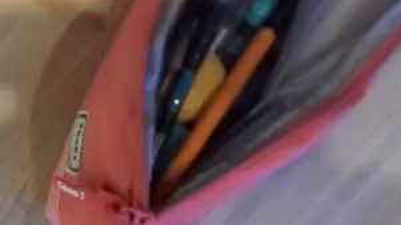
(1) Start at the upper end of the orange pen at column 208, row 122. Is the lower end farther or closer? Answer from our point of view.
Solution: Closer.
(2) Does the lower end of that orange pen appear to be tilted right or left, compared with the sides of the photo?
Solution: Left.
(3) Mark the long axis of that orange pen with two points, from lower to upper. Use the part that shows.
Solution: column 155, row 201 and column 270, row 29
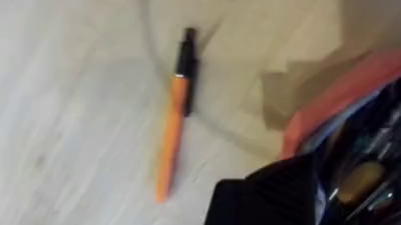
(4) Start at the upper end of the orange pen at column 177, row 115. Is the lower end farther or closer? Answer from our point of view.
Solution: Farther.
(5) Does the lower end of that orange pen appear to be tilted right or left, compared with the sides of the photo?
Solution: Left.
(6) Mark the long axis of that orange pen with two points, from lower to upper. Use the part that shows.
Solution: column 158, row 202 and column 195, row 29
